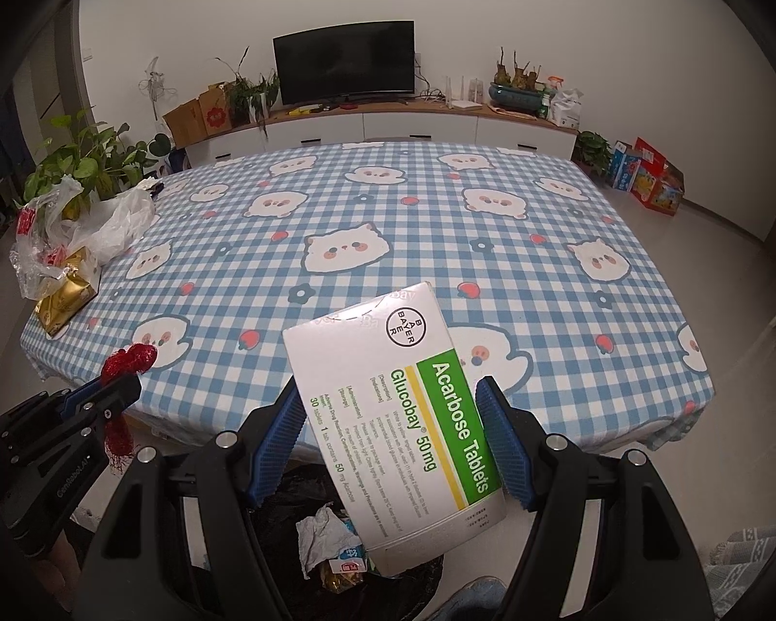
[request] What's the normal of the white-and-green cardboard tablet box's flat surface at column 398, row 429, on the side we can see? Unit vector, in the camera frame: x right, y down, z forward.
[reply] (0.11, -0.24, -0.96)
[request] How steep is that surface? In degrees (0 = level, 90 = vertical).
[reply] 26°
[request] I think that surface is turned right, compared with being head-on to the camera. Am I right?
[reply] yes
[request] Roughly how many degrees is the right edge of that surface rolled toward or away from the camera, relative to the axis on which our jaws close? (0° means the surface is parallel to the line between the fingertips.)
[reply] away from the camera by 8°
